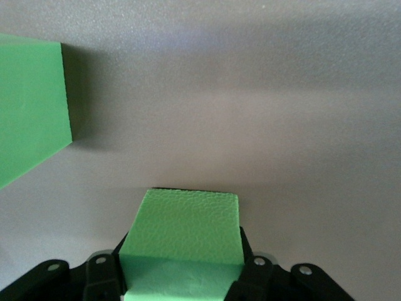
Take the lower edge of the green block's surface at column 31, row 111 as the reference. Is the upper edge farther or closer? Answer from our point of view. closer
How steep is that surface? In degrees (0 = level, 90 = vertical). 89 degrees
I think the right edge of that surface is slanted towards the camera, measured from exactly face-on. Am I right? nope
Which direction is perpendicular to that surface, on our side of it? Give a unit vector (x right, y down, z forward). [0.99, 0.16, -0.07]
